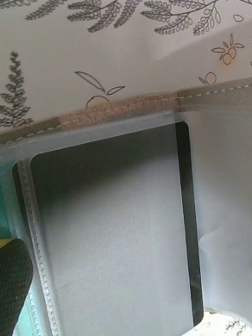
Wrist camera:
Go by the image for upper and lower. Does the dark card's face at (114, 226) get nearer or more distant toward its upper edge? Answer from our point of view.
nearer
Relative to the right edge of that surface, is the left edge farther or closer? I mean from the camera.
closer
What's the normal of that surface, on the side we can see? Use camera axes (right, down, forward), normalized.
(0.45, 0.19, -0.87)
